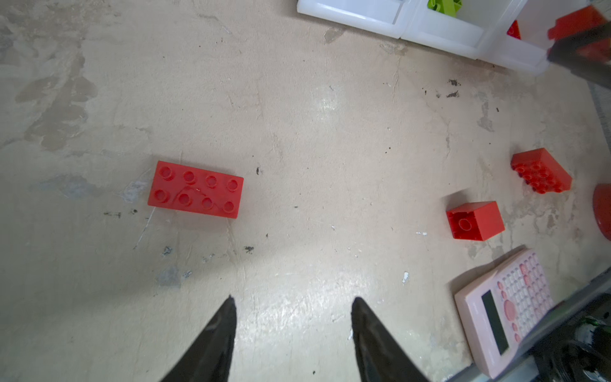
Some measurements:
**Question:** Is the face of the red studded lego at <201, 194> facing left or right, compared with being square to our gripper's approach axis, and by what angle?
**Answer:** 19 degrees right.

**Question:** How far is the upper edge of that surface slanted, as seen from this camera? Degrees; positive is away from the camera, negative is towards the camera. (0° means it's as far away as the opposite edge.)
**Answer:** 5

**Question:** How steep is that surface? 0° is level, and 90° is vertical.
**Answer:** 1 degree.

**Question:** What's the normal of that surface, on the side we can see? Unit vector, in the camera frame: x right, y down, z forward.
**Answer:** x=0.33, y=-0.09, z=-0.94

